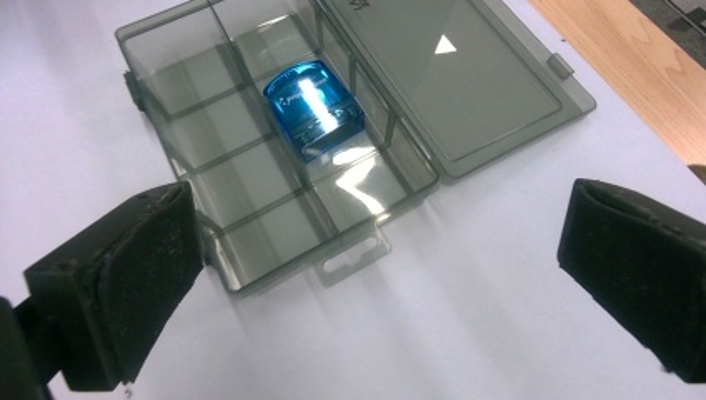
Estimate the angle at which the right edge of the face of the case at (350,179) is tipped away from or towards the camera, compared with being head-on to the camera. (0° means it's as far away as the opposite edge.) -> 2 deg towards the camera
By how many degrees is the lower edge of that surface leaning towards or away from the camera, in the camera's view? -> 23 deg towards the camera
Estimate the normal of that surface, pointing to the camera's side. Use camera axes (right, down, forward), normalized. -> x=-0.02, y=-0.34, z=-0.94
